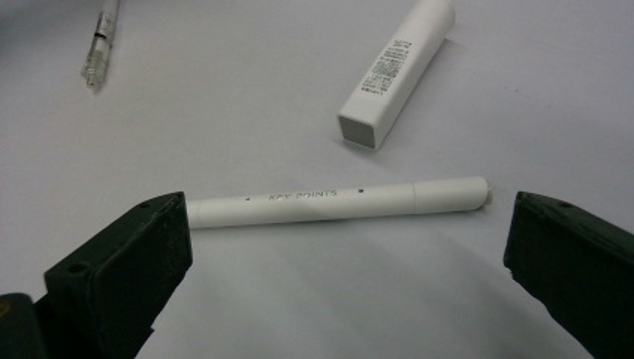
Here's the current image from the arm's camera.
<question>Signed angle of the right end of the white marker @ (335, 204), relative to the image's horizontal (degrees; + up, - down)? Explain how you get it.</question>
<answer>Ends: right (491, 192); left (187, 215)
Result: 4</answer>
